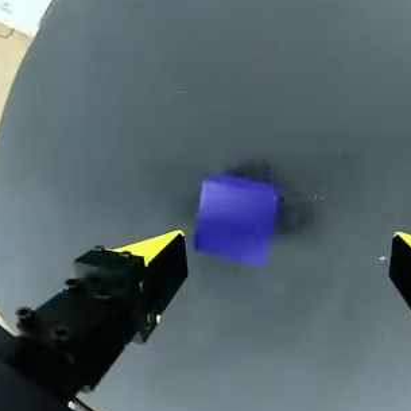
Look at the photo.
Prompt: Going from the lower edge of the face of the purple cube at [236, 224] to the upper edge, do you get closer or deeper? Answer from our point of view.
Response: closer

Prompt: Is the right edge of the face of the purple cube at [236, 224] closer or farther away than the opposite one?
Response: closer

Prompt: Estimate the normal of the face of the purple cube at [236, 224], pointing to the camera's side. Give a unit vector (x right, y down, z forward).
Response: [-0.35, 0.20, -0.92]

